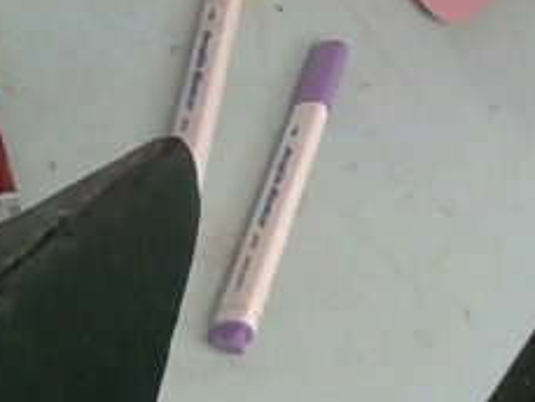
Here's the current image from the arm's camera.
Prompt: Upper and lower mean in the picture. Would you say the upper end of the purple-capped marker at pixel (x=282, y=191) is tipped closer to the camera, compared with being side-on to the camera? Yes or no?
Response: no

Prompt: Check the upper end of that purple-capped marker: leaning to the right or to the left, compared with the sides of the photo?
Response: right

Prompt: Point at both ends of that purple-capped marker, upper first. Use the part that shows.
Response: (x=336, y=39) and (x=224, y=352)

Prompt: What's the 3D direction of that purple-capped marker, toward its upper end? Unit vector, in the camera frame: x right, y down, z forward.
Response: x=0.29, y=-0.83, z=0.47

